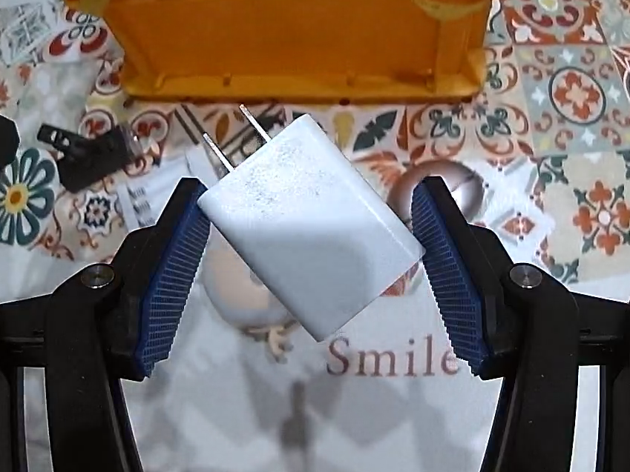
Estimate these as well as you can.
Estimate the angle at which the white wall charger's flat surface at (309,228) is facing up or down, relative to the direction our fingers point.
up by 34°
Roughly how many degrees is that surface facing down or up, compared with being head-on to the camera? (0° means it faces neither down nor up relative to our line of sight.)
0°
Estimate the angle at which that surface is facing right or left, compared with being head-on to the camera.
left by 2°
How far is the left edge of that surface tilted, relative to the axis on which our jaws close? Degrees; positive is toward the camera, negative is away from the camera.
-2
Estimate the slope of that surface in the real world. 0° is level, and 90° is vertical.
19°
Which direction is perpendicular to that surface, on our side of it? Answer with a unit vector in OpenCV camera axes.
x=-0.03, y=0.02, z=-1.00
